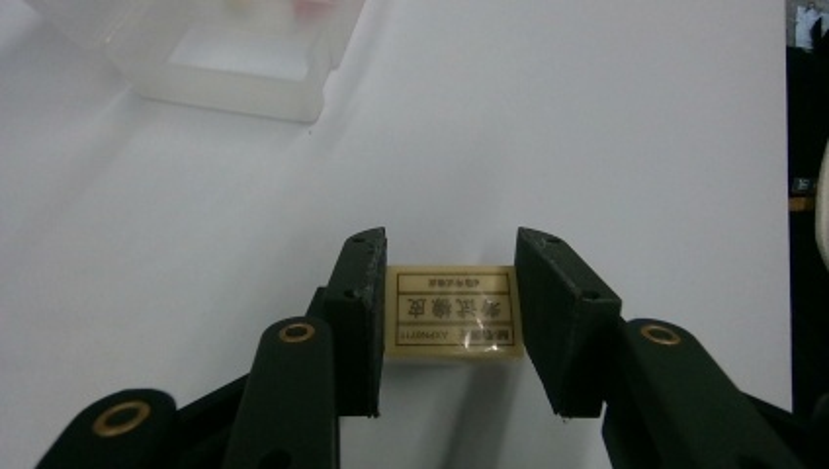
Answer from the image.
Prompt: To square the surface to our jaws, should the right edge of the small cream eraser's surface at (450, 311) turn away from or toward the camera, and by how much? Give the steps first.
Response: Normal (right, down, forward): (0.03, -0.37, -0.93)
Line between the fingertips: (1.00, 0.00, 0.00)
Result: Turn it 2 degrees toward the camera.

